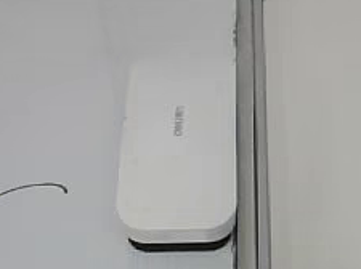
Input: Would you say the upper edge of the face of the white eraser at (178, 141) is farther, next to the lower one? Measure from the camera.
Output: yep
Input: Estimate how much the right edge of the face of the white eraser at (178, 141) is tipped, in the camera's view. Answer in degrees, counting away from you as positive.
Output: -5
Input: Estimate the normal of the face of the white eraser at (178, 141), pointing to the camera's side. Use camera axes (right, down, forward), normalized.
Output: [-0.06, -0.75, -0.65]
